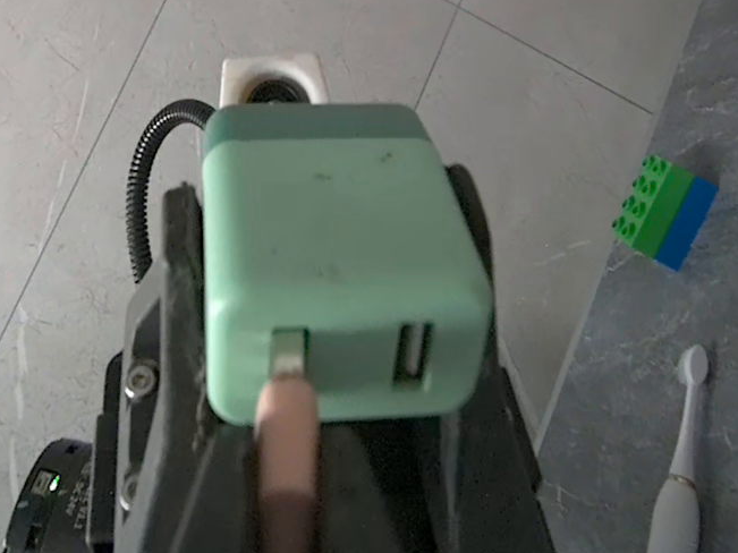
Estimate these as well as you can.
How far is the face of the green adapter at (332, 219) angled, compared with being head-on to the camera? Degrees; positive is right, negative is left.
10

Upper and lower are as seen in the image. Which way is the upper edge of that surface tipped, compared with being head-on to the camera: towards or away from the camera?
away from the camera

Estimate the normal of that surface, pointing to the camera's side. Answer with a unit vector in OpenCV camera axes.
x=0.17, y=-0.58, z=-0.80

